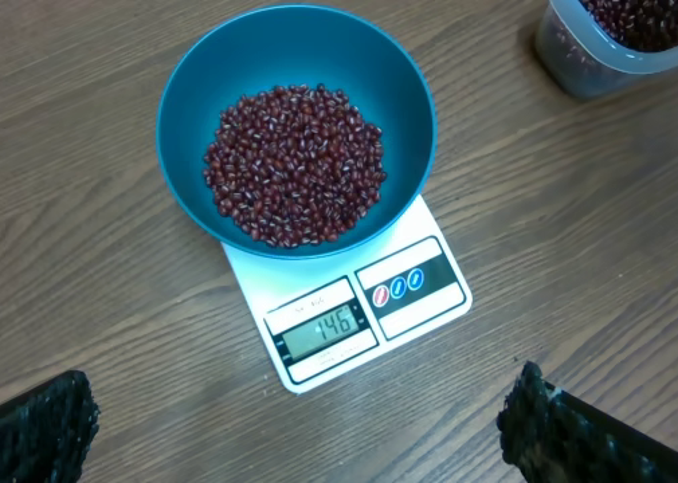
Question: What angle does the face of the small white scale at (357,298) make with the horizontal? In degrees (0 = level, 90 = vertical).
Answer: 6 degrees

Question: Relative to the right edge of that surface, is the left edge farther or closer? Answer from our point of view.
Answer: closer

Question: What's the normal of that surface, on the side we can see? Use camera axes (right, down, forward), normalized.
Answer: (0.11, -0.16, -0.98)

